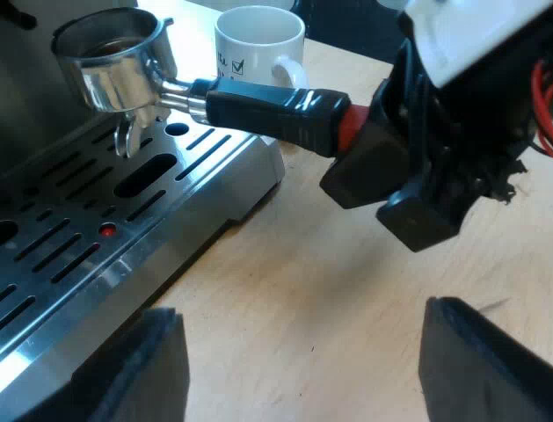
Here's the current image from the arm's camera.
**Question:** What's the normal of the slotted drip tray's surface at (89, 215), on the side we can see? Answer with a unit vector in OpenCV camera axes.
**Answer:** x=0.03, y=-0.73, z=-0.68

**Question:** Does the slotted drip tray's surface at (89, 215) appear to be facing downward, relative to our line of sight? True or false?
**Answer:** false

